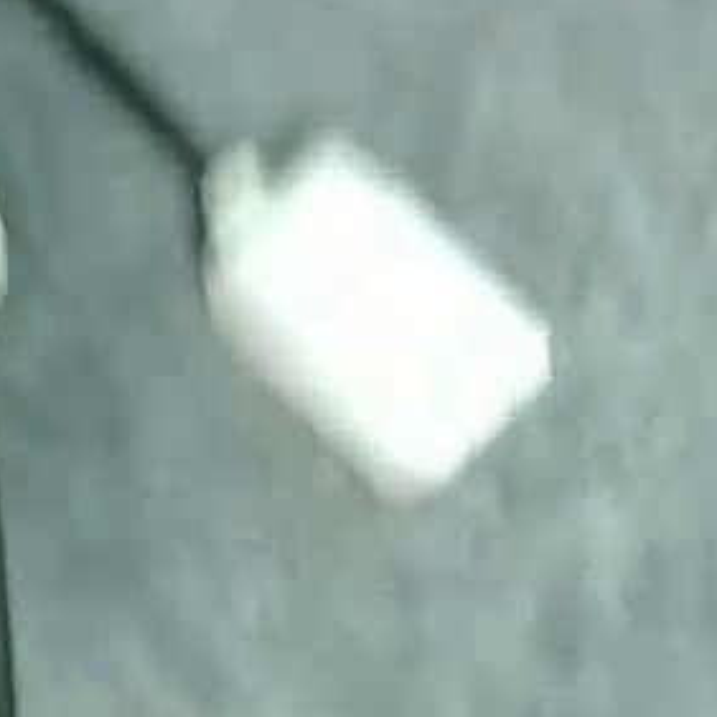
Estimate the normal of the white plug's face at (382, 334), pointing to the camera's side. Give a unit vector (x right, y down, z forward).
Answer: [0.31, -0.34, -0.89]
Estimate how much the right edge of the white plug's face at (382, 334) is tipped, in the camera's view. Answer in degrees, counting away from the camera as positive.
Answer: 20
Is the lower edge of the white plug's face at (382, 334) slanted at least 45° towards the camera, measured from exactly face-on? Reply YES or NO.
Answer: NO
